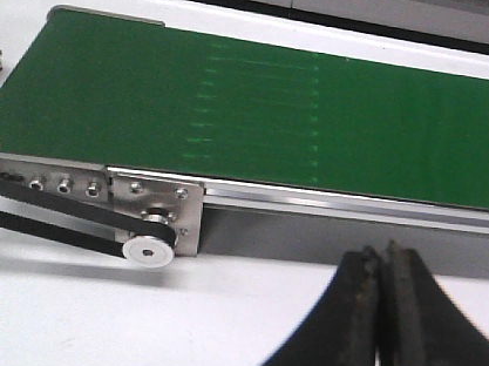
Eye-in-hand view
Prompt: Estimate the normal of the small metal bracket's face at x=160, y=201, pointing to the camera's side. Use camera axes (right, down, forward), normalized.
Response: x=-0.07, y=0.69, z=-0.72

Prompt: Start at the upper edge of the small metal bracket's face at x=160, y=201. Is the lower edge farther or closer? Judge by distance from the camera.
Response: Farther

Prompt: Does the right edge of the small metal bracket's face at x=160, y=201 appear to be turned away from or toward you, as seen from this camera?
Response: Toward

